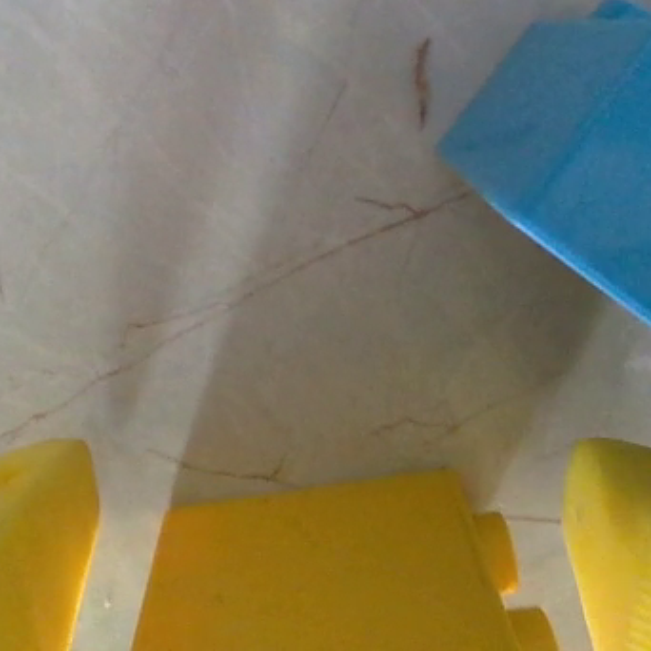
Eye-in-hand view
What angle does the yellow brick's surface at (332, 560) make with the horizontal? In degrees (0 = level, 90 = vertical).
89 degrees.

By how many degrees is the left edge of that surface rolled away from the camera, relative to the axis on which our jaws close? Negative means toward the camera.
7

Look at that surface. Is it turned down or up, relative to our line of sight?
Up.

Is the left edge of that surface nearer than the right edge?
No.

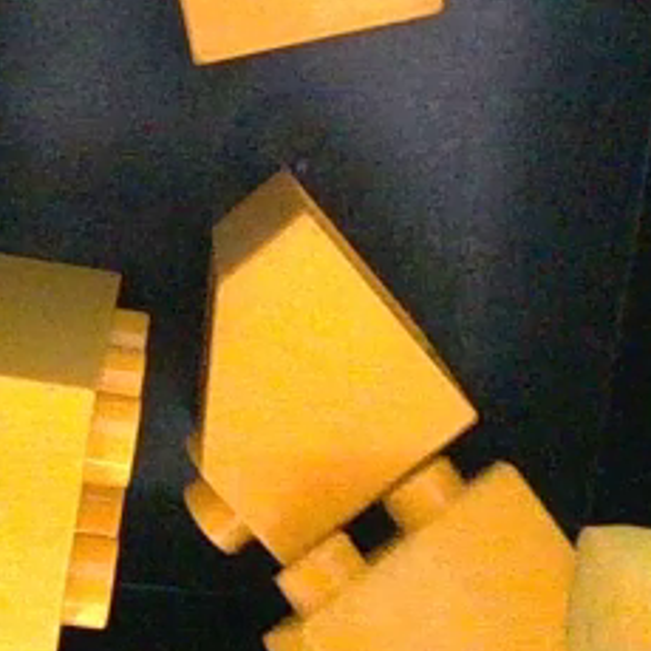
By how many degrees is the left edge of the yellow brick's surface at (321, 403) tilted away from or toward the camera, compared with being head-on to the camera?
Toward by 6 degrees.

